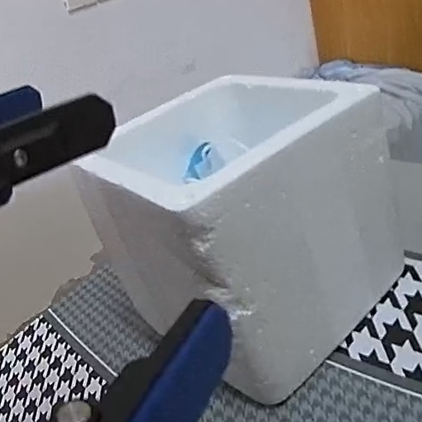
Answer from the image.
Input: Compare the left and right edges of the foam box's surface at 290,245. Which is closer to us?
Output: left
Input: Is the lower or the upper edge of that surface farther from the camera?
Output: lower
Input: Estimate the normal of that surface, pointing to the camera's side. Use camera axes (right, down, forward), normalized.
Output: (0.59, 0.21, -0.78)
